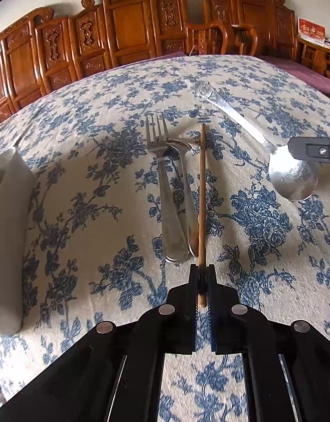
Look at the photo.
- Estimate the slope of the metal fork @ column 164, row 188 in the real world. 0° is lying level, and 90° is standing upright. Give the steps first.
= Ends: upper column 154, row 114; lower column 178, row 262
Axis, lower to upper (right, down, forward): [-0.13, -0.80, 0.58]
Up: [-0.14, -0.56, -0.82]
Result: 1°
